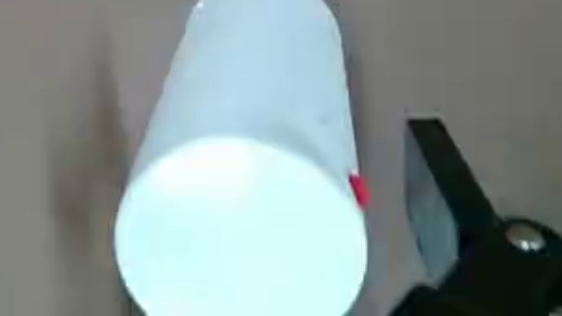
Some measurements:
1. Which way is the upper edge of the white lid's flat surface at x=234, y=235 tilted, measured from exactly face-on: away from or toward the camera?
Toward
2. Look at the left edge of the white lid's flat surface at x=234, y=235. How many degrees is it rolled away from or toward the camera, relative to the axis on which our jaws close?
Away by 3 degrees
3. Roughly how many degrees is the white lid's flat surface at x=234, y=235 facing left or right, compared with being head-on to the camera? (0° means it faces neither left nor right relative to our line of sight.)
Left by 4 degrees
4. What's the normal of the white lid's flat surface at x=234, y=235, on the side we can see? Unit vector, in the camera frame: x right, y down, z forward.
[0.00, 0.47, -0.88]
